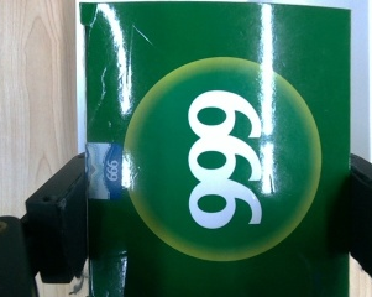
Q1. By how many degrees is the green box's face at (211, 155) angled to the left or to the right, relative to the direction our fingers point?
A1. To the right by 2 deg

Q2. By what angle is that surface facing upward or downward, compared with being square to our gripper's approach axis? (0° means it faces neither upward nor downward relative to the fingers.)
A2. Upward by 16 deg

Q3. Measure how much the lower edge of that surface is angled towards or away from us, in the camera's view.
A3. Away from us by 4 deg

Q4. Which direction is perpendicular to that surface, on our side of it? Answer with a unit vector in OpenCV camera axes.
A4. (0.02, 0.04, -1.00)

